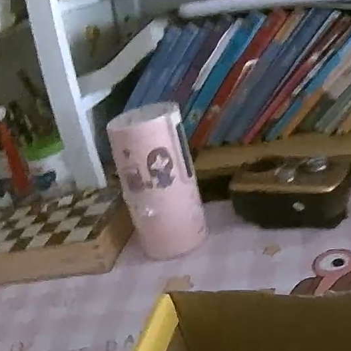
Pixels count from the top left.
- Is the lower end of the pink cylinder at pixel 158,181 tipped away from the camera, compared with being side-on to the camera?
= Yes.
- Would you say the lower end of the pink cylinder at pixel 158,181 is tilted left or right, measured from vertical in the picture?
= Right.
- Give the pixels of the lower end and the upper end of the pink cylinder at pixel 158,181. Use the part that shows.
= 178,256 and 141,106
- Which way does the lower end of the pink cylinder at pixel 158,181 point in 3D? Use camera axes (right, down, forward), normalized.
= (0.23, 0.91, 0.34)
